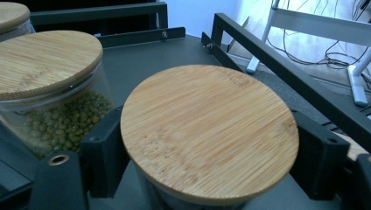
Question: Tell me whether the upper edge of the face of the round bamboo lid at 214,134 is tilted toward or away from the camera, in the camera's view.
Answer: Away from the camera

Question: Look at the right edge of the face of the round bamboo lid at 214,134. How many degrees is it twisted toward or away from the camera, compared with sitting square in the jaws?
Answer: Away from the camera by 1 degree

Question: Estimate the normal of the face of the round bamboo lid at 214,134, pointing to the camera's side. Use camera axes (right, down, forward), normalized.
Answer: x=0.03, y=-0.71, z=-0.70

